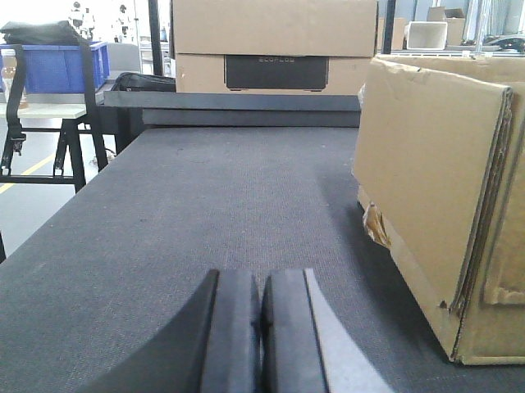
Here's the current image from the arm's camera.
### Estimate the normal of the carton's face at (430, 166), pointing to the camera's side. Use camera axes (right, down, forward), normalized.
[-1.00, -0.03, -0.01]

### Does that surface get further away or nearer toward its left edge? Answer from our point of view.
further away

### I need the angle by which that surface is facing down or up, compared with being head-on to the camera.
6° up

